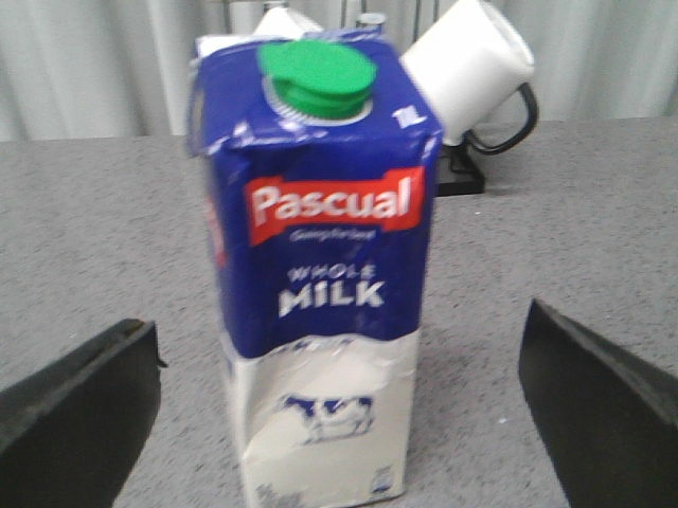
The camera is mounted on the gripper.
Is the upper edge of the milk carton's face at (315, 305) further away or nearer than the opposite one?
Nearer.

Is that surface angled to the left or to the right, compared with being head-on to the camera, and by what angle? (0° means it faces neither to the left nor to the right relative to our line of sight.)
10° right.

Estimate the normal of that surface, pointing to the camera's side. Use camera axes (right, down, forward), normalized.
(0.18, 0.54, -0.82)

